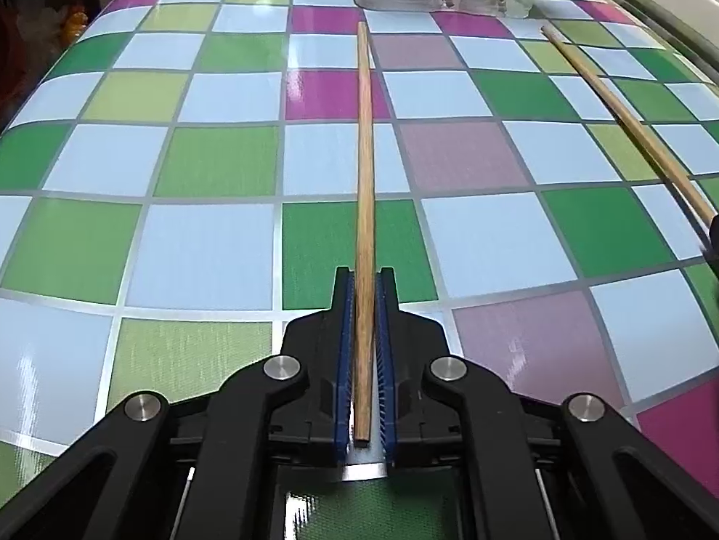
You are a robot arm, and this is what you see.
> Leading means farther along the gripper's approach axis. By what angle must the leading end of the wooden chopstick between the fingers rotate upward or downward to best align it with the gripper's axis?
turn it 24° down
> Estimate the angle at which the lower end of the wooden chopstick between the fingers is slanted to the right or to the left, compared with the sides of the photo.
0°
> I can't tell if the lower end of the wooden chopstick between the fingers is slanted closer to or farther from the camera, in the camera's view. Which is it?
closer
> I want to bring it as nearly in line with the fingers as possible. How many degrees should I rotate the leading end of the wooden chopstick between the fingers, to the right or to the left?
0°
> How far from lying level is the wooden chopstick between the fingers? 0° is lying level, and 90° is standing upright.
3°
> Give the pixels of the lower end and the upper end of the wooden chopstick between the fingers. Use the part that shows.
(365, 443) and (365, 22)
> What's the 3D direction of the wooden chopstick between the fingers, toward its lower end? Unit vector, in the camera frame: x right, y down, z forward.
[-0.01, 0.79, -0.62]
